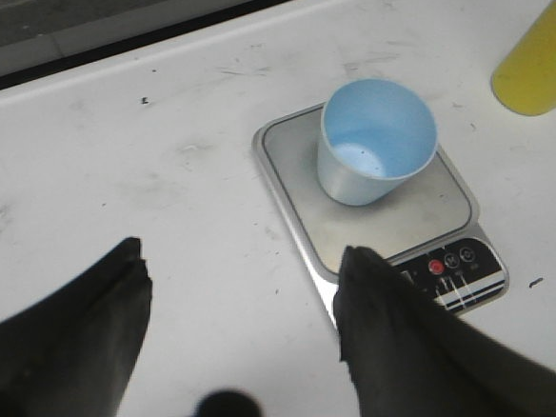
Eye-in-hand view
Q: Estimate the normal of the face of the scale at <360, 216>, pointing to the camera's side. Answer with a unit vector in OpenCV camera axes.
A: [0.09, -0.32, -0.94]
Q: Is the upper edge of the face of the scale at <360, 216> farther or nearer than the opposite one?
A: farther
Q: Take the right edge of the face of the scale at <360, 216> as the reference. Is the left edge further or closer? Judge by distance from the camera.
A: closer
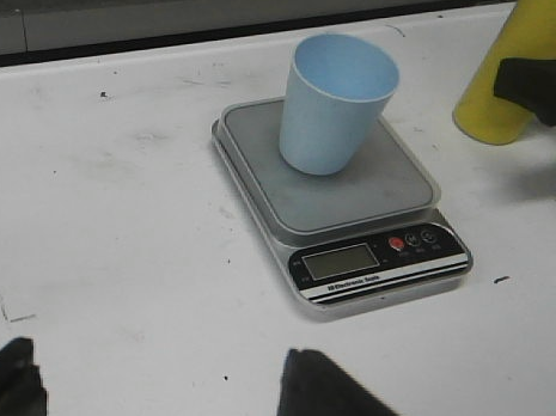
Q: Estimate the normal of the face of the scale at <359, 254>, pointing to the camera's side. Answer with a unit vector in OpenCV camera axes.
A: [0.28, -0.58, -0.77]
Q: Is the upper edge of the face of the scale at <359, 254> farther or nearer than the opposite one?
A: farther
